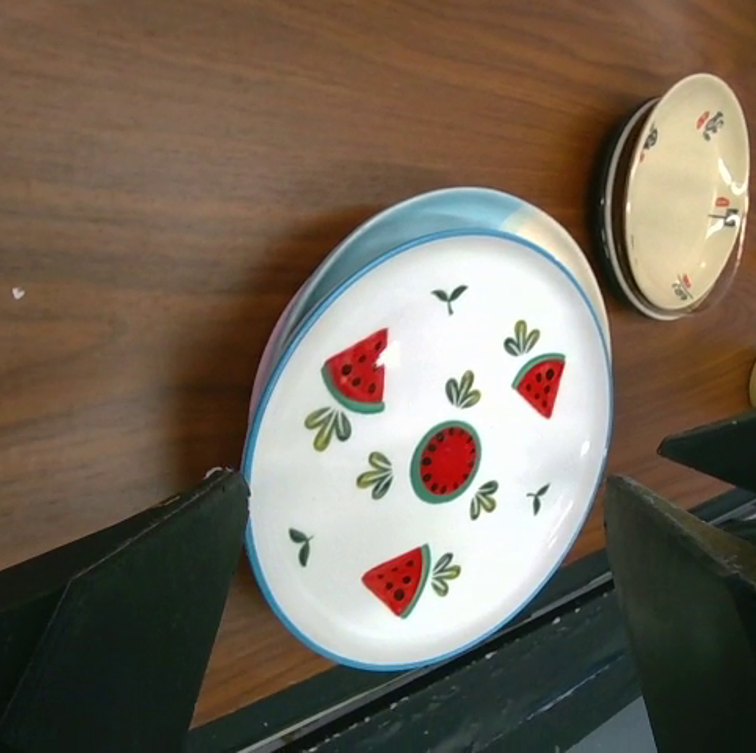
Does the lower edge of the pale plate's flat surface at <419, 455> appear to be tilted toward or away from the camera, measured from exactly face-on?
away from the camera
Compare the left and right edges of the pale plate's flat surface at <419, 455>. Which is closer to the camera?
the left edge
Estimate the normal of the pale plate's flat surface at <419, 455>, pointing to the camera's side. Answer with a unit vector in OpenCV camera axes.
x=0.51, y=0.20, z=-0.84
